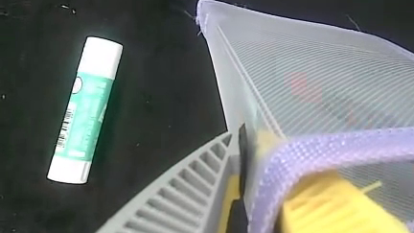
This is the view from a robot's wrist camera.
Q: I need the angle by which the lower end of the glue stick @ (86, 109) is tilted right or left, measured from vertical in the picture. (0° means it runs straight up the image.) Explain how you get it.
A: Ends: lower (63, 183); upper (107, 40)
Result: left by 17 deg
